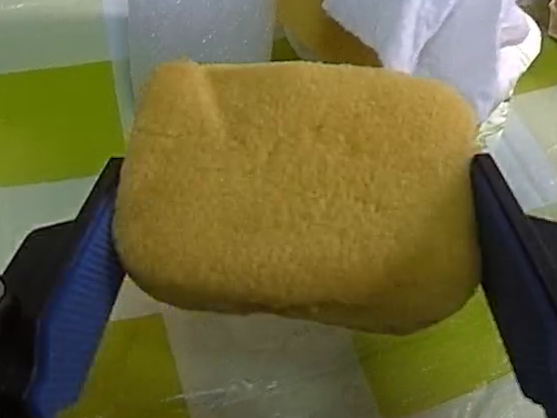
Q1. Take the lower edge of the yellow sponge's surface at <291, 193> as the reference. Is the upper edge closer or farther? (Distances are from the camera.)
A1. Farther.

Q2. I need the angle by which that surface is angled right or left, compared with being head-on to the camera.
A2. Right by 4 degrees.

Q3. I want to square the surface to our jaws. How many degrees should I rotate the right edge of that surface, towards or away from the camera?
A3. Turn it towards the camera by 3 degrees.

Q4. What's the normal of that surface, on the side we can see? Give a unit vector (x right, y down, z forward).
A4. (0.04, -0.29, -0.96)

